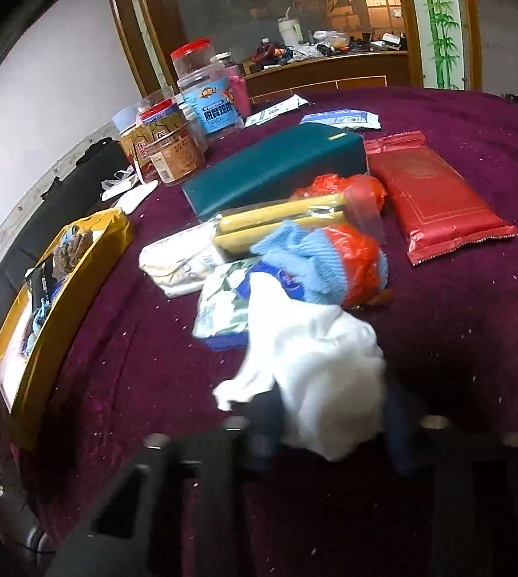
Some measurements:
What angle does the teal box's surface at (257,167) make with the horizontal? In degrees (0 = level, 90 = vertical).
3°

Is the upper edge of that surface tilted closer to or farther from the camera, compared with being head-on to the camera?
Farther

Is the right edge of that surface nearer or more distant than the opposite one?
Nearer

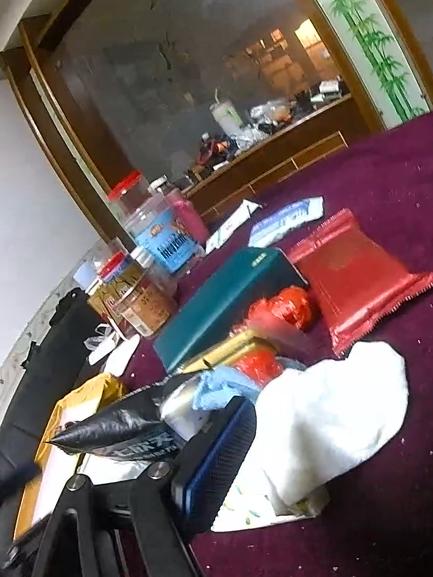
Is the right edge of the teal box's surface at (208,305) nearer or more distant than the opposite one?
Nearer

